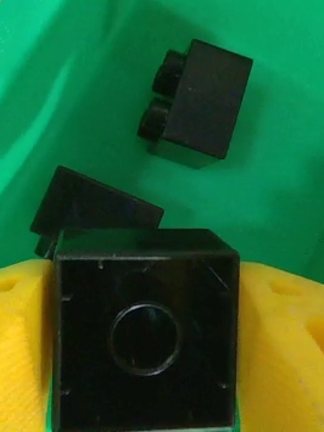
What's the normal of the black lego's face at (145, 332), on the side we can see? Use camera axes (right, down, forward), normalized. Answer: x=0.11, y=0.13, z=-0.98
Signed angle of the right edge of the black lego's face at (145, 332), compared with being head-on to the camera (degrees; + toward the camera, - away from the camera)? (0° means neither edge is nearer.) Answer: -5
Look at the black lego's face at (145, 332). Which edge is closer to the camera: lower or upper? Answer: upper
